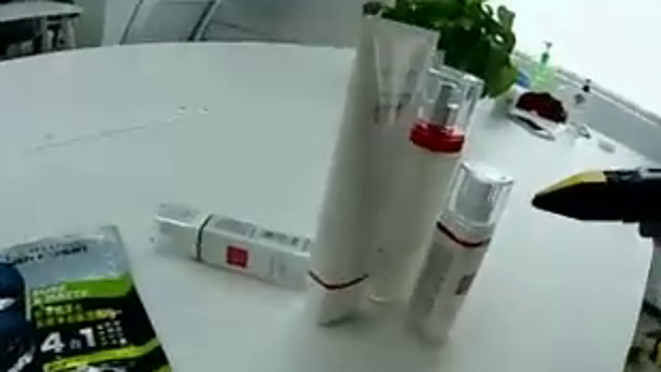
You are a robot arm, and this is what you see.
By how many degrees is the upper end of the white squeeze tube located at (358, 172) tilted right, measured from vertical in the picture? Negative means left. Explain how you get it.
Ends: upper (393, 21); lower (325, 324)
Result: 13

